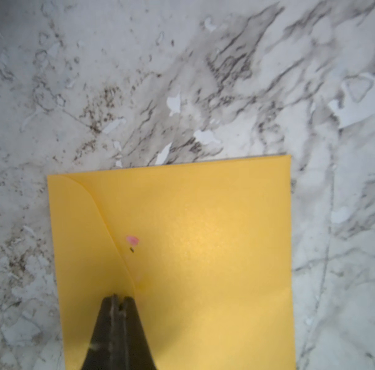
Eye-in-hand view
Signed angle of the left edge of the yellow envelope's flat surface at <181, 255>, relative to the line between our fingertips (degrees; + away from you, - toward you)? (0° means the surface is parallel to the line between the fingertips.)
0
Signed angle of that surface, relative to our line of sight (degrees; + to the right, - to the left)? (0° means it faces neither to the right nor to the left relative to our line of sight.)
18
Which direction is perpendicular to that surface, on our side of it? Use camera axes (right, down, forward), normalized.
(0.33, 0.07, -0.94)
